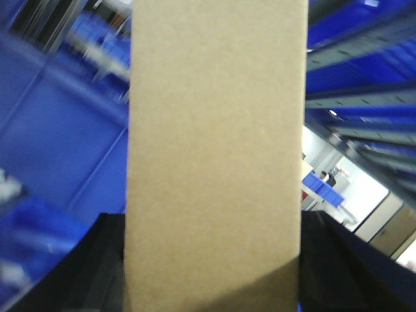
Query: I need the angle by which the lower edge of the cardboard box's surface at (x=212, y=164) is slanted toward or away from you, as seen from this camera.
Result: 3° away
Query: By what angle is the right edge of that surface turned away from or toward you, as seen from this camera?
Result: 1° toward
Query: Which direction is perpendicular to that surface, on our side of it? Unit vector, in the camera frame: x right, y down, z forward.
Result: (-0.02, 0.03, -1.00)
